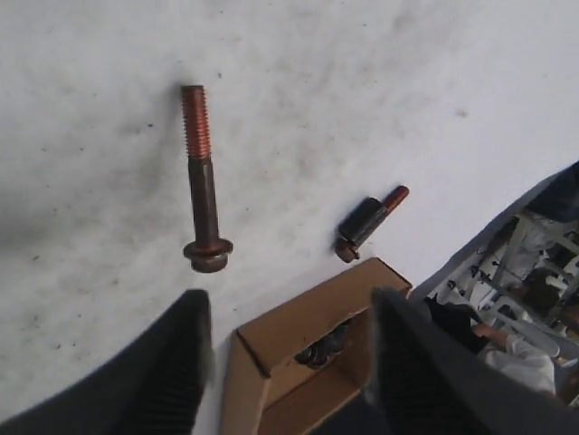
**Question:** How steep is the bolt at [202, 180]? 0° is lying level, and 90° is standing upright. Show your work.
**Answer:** Ends: upper [193, 86]; lower [210, 272]
Axis, lower to upper (right, down, forward): x=-0.05, y=-0.97, z=-0.22
Up: x=0.62, y=0.56, z=-0.55
Result: 28°.

